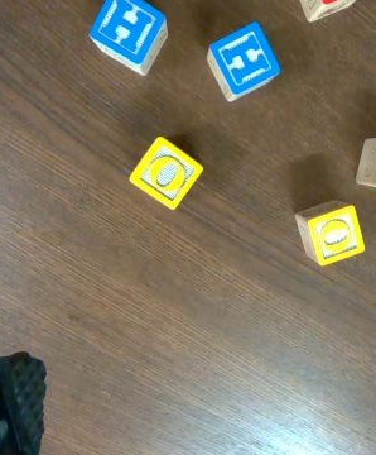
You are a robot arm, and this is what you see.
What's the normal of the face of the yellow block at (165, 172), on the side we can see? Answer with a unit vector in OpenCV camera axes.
[0.01, 0.14, -0.99]

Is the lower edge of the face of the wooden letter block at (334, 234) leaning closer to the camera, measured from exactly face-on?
no

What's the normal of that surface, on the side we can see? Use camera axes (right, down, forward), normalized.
[-0.01, 0.17, -0.99]

